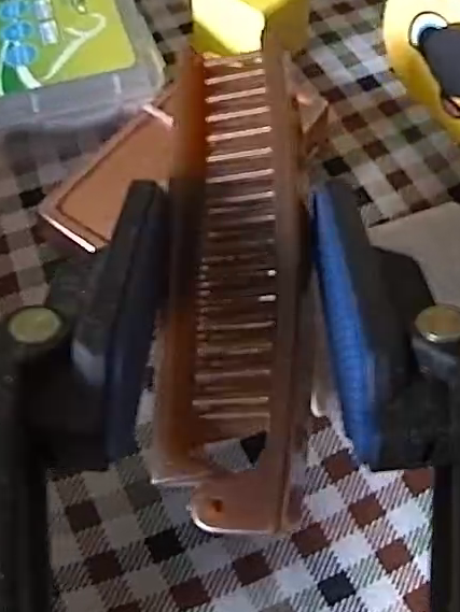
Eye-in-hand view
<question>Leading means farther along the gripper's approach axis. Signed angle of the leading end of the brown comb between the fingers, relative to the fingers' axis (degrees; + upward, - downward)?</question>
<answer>38</answer>
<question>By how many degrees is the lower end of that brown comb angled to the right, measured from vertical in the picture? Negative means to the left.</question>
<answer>-3</answer>
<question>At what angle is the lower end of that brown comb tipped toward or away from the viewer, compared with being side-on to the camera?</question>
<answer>toward the viewer by 16 deg</answer>
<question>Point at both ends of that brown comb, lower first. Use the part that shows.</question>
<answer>(218, 532) and (246, 41)</answer>
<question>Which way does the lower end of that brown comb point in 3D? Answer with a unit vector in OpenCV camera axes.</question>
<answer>(-0.05, 0.97, -0.22)</answer>
